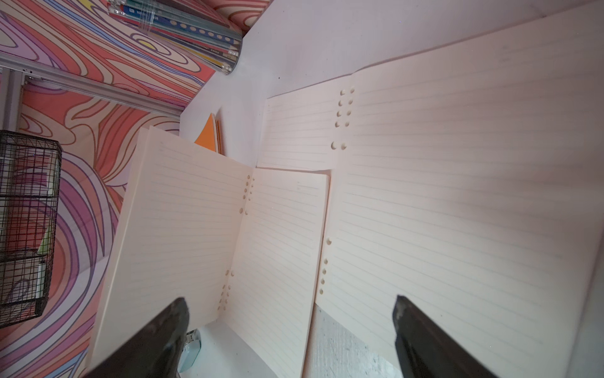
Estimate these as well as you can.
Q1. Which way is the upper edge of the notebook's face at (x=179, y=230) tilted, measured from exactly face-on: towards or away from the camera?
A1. towards the camera

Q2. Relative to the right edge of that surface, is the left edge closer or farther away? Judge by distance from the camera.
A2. closer

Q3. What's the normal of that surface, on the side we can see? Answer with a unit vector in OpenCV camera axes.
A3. (0.83, 0.20, -0.51)

